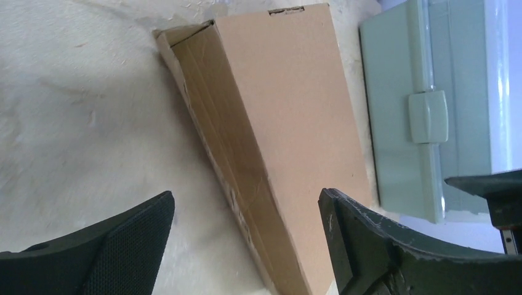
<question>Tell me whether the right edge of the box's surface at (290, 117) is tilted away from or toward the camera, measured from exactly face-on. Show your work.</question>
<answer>Normal (right, down, forward): [0.75, -0.05, -0.66]
Result: away from the camera</answer>
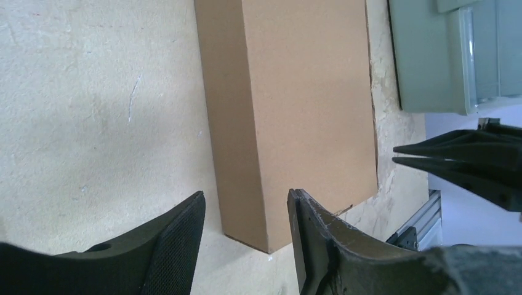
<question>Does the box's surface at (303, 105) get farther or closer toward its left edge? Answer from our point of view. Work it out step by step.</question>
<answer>Normal (right, down, forward): [0.66, 0.00, -0.75]
Result: closer</answer>
